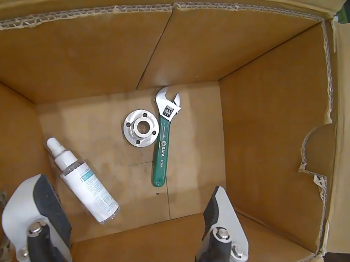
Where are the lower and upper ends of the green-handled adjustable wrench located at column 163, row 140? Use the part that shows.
column 157, row 186 and column 169, row 86
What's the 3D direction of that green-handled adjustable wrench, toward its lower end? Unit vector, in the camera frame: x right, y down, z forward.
(-0.11, 0.99, -0.08)
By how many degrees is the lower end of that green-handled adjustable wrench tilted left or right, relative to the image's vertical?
7° left
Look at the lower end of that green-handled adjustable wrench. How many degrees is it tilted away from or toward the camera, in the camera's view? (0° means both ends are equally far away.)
1° toward
